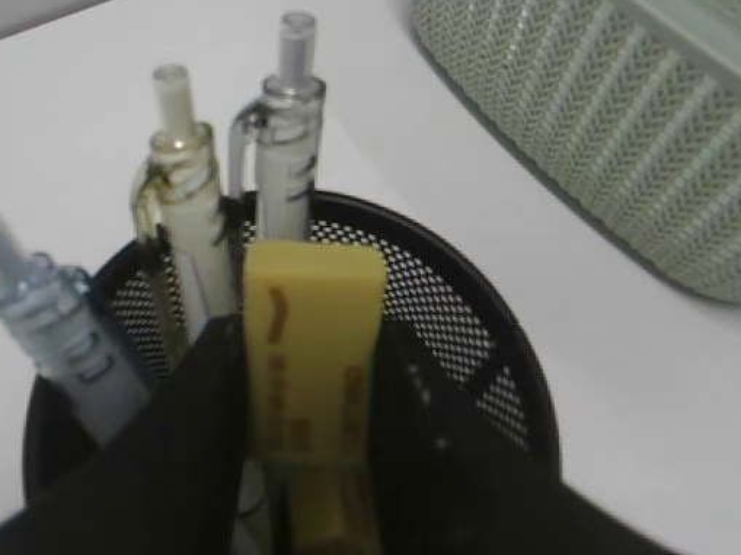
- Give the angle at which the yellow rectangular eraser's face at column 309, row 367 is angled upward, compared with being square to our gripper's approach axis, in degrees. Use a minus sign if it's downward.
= -1
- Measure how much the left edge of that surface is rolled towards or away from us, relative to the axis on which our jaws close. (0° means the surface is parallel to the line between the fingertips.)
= 0 degrees
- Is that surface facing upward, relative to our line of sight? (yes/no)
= No
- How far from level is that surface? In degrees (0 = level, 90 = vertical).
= 58 degrees
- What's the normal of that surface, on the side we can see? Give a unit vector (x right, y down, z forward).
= (0.09, 0.50, -0.86)
